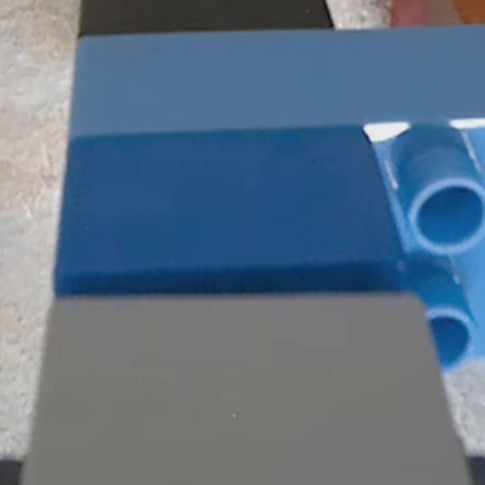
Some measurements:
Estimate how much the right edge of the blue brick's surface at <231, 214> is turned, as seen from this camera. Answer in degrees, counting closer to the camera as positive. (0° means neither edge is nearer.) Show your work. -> Normal (right, down, forward): (0.01, -0.78, -0.63)
Result: 0
